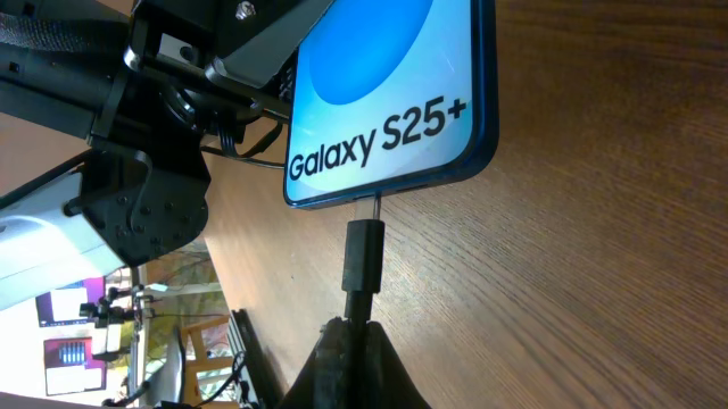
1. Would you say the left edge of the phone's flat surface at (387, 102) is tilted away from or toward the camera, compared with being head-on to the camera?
Away
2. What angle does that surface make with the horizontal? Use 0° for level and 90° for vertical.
10 deg
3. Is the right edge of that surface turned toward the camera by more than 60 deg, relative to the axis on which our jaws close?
No
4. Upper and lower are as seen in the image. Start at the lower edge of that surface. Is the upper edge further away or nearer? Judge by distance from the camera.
Further away
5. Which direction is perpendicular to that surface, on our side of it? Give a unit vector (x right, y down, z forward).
[-0.72, -0.16, -0.67]
